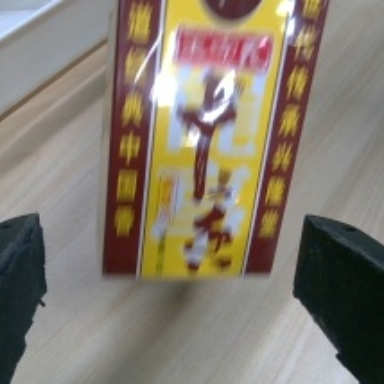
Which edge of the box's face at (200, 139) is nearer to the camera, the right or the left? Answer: The left edge.
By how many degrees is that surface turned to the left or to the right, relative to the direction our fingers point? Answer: To the right by 5 degrees.
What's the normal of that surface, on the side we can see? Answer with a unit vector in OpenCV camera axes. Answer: (0.22, 0.21, -0.95)
